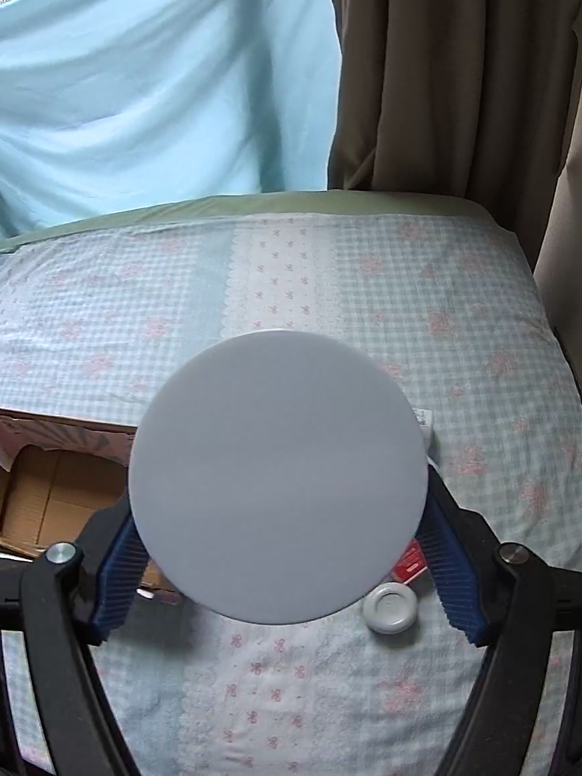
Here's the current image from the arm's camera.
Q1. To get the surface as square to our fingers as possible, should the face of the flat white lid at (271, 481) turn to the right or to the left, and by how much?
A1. turn it 4 deg right

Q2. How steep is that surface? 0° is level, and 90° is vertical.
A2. 20 deg

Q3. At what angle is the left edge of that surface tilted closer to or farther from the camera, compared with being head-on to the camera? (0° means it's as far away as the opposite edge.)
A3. 5 deg farther

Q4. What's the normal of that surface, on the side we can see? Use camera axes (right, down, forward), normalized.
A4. (-0.04, -0.17, -0.98)

